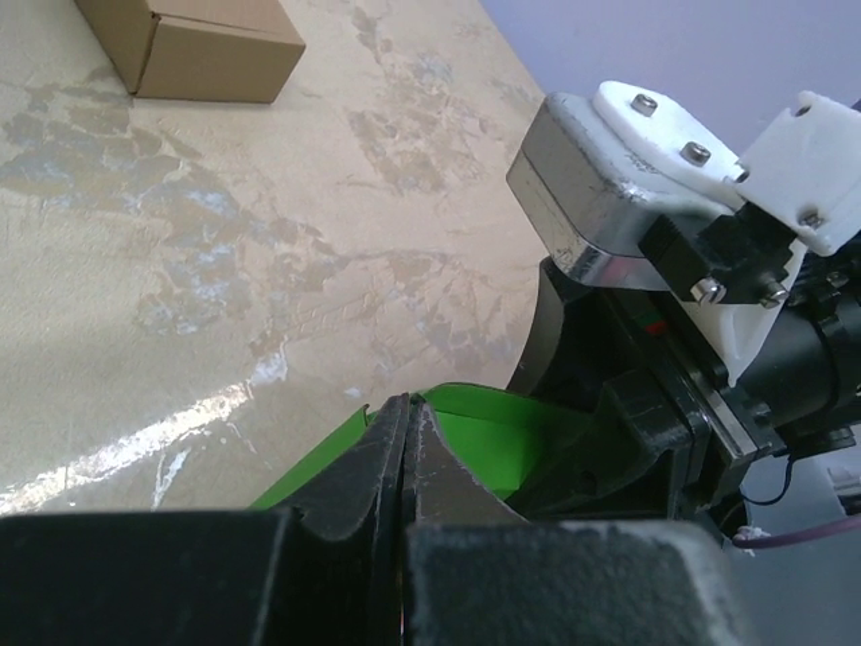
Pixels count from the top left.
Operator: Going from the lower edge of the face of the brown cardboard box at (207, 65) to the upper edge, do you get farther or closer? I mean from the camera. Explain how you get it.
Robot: Normal (right, down, forward): x=0.49, y=0.86, z=-0.10
Result: closer
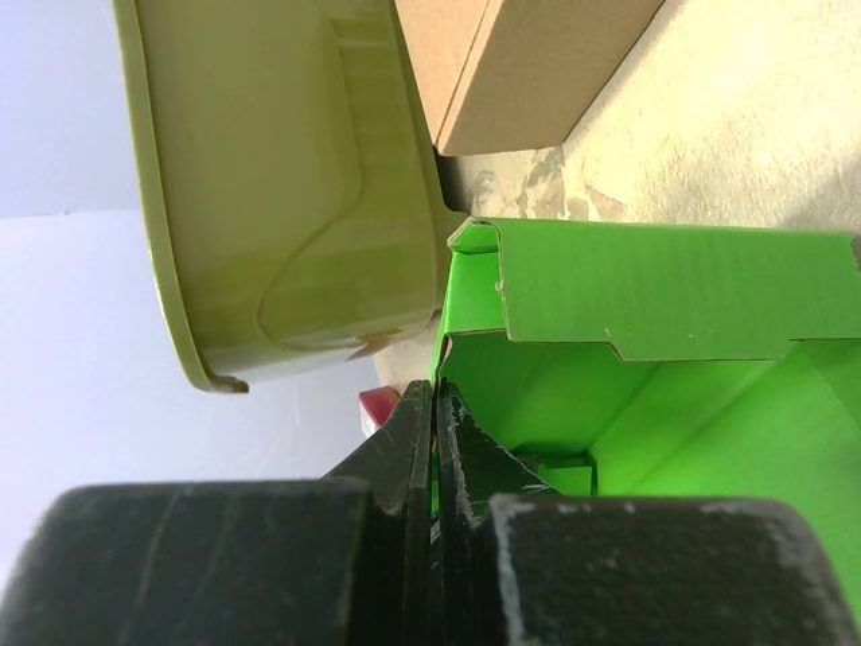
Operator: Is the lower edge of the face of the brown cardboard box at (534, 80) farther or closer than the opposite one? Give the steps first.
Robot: Normal (right, down, forward): x=0.26, y=0.93, z=-0.25
Result: farther
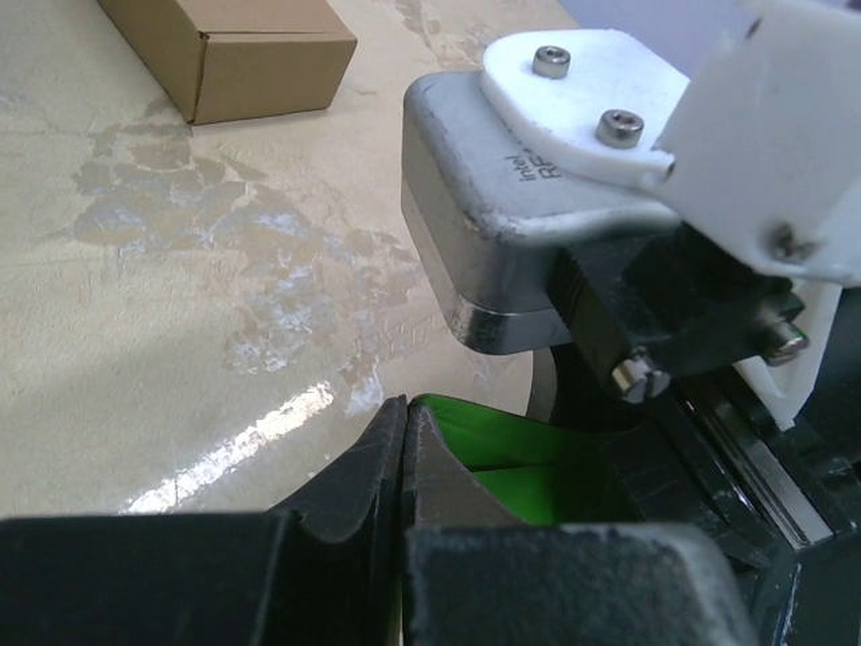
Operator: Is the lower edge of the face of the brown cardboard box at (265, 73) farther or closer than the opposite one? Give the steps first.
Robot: Normal (right, down, forward): x=0.58, y=0.81, z=-0.14
Result: farther
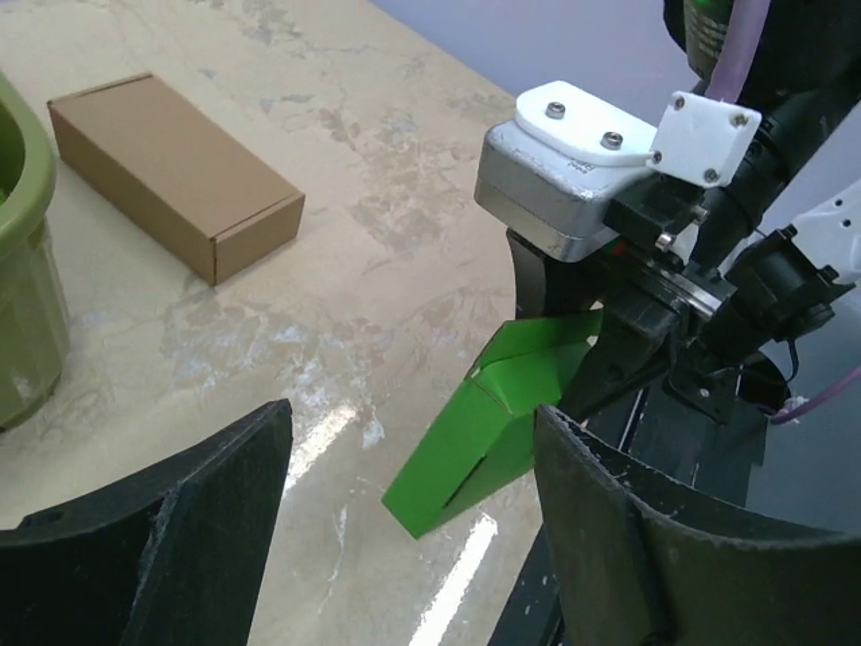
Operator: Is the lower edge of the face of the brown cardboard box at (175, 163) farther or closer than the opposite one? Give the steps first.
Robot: Normal (right, down, forward): x=0.31, y=-0.56, z=-0.76
Result: closer
